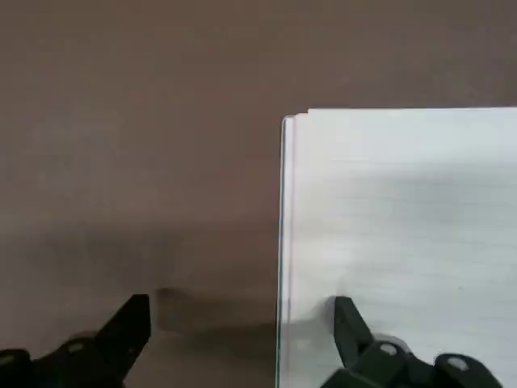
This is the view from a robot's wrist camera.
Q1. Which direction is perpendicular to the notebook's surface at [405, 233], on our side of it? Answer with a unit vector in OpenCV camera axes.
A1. x=-0.13, y=0.03, z=-0.99

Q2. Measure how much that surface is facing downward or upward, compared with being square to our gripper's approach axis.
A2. Up by 5°.

